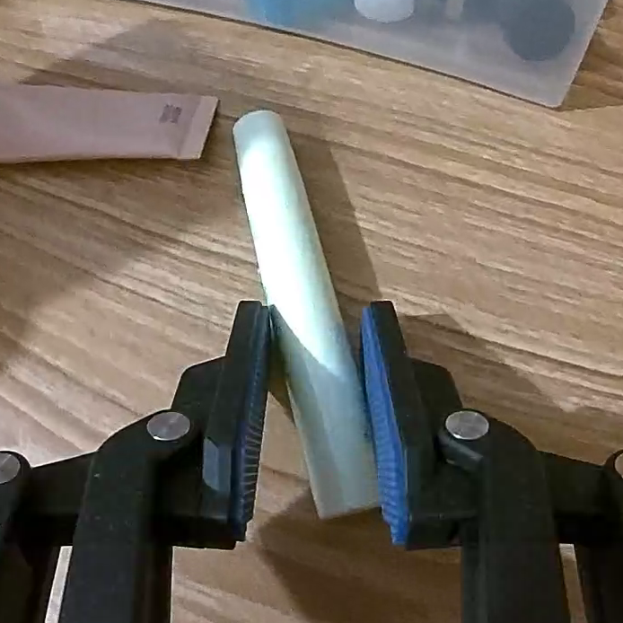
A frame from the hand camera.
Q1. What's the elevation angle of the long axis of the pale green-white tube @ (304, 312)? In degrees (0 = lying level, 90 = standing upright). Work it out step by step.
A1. Ends: upper (254, 111); lower (356, 511)
Axis, lower to upper (right, down, forward): x=-0.23, y=-0.88, z=0.41
Up: x=-0.03, y=-0.40, z=-0.92
Result: 1°

